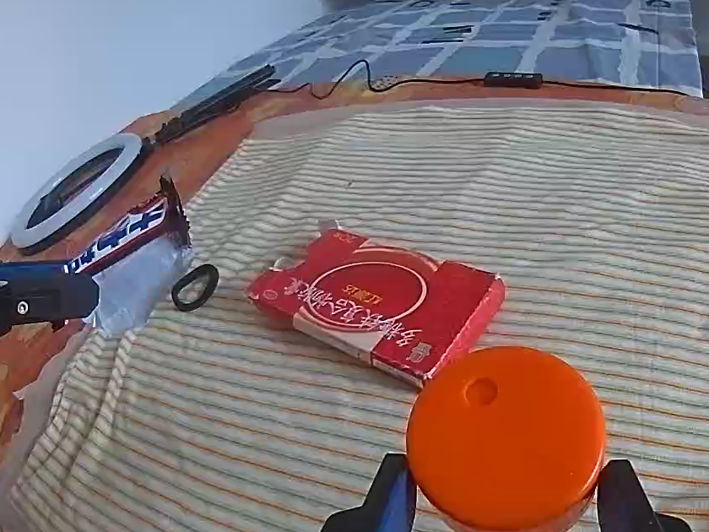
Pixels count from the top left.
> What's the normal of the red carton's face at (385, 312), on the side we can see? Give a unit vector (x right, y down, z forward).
x=-0.27, y=-0.71, z=-0.64
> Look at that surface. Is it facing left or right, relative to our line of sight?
left
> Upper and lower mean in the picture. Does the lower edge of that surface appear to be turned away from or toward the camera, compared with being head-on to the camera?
toward
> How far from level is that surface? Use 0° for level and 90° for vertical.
2 degrees
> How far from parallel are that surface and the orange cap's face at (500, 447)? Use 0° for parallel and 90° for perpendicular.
8 degrees
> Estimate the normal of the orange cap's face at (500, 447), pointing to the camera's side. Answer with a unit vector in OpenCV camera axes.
x=-0.30, y=-0.61, z=-0.73
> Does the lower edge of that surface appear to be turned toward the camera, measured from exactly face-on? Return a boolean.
true
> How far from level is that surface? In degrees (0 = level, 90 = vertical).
10 degrees
